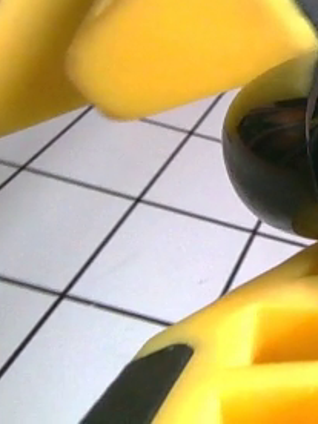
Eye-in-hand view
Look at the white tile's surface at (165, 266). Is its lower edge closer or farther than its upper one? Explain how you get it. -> Normal (right, down, forward): x=0.00, y=-0.72, z=-0.70
Result: Closer
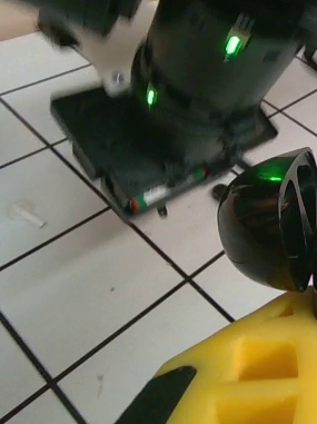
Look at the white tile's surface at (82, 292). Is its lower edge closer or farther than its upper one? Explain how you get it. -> Normal (right, down, forward): x=-0.14, y=-0.64, z=-0.76
Result: Closer
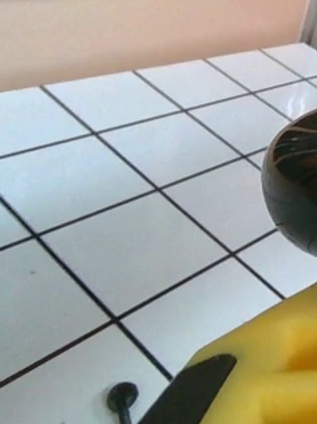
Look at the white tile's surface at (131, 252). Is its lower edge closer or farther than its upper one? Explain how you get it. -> Normal (right, down, forward): x=0.08, y=-0.75, z=-0.66
Result: Closer
